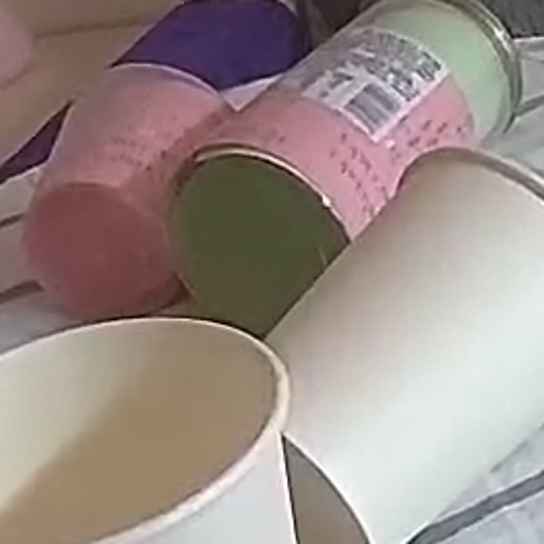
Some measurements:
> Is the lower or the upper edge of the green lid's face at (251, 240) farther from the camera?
Lower
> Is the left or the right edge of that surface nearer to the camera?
Right
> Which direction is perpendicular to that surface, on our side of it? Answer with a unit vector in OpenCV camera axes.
x=-0.51, y=0.46, z=-0.73
